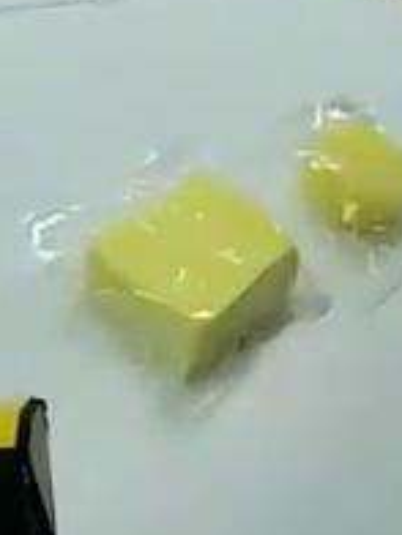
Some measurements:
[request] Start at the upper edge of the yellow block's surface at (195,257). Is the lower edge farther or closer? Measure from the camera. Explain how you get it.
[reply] Normal (right, down, forward): (0.15, -0.66, -0.74)
Result: closer
